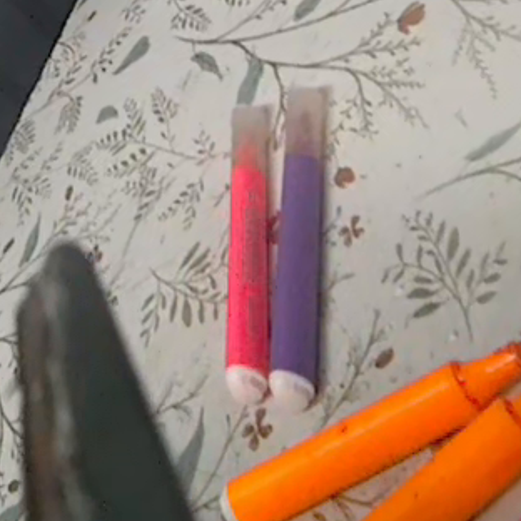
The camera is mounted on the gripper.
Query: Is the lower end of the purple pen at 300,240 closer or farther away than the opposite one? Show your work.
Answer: Ends: lower 292,411; upper 308,85
Axis, upper to lower (right, down, forward): [-0.12, 0.78, -0.62]
Result: Closer
